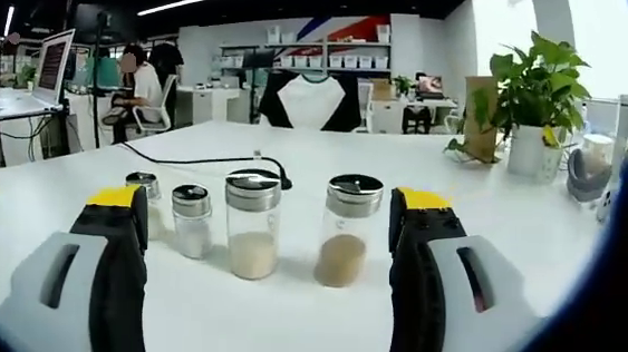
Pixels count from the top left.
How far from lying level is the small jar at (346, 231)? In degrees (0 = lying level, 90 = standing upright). 88 degrees
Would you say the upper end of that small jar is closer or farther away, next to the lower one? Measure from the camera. closer
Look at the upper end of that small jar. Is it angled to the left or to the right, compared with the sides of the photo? right
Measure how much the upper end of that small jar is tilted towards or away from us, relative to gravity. away by 2 degrees
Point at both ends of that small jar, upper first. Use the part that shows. (355, 174) and (332, 286)
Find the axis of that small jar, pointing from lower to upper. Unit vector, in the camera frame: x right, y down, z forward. x=0.06, y=-0.93, z=-0.37
